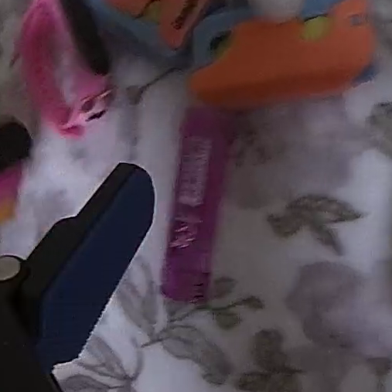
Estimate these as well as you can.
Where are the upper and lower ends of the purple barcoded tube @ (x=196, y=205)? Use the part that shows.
(x=211, y=108) and (x=184, y=302)
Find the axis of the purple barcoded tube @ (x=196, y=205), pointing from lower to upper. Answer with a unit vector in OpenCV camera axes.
x=0.16, y=-0.98, z=-0.13
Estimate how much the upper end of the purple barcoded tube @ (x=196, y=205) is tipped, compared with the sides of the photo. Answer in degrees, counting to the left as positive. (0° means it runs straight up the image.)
-8
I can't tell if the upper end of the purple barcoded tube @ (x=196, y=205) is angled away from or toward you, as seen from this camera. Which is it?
Toward me.
